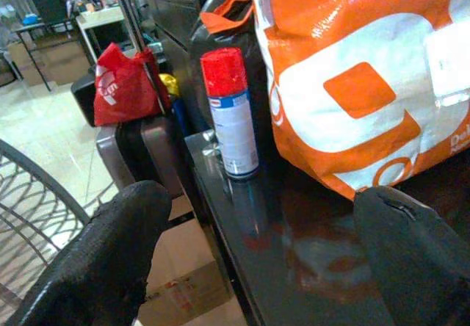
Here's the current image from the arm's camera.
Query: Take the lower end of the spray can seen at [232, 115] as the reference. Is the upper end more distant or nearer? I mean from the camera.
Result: nearer
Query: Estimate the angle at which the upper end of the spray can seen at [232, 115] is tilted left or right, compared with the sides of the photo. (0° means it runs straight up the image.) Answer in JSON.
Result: {"direction": "left", "degrees": 12}
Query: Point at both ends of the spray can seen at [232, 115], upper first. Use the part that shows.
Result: [218, 49] and [245, 176]
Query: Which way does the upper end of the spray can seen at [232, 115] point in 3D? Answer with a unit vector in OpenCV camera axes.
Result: (-0.19, -0.82, -0.54)
